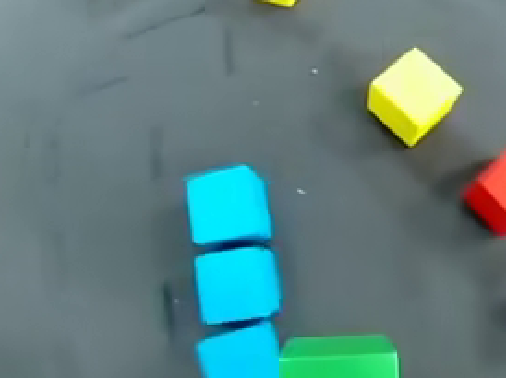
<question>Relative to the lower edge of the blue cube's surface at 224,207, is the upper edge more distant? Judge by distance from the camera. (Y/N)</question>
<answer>Y</answer>
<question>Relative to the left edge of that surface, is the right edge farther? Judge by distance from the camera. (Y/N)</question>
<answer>N</answer>
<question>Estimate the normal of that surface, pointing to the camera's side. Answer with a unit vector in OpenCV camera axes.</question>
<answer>(-0.25, -0.20, -0.95)</answer>
